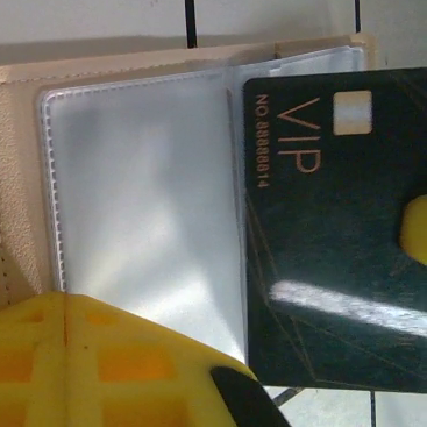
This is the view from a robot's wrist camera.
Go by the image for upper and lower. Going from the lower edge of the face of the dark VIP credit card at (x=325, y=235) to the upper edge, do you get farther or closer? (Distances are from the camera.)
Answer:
Closer
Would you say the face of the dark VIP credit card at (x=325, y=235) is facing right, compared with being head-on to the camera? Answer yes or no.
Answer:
Yes
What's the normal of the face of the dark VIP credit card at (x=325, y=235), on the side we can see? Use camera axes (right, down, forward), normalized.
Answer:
(0.10, 0.24, -0.97)
